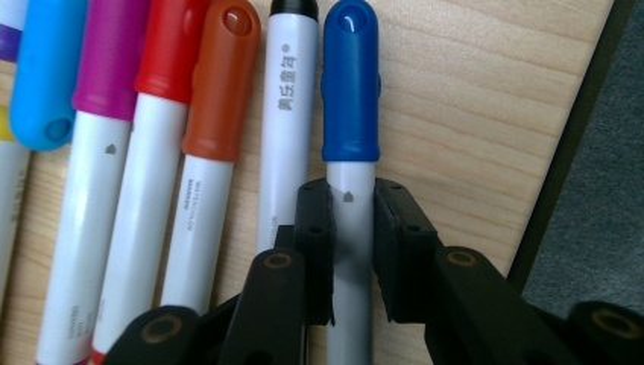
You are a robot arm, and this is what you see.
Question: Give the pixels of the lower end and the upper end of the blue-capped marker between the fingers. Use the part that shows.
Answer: [353, 364] and [351, 0]

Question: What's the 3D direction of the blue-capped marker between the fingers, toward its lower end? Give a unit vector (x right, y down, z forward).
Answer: (0.02, 1.00, 0.09)

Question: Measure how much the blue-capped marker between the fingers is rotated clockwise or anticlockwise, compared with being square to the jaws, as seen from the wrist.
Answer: anticlockwise by 1 degree

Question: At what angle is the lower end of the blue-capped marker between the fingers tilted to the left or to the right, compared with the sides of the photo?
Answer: 0 degrees

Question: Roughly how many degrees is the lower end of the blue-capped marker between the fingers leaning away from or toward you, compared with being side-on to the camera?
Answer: away from me by 7 degrees

